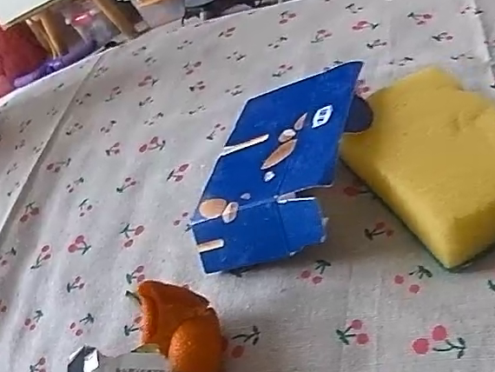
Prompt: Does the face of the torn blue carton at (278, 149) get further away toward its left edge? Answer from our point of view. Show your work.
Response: Normal (right, down, forward): x=-0.59, y=-0.65, z=-0.48
Result: Yes

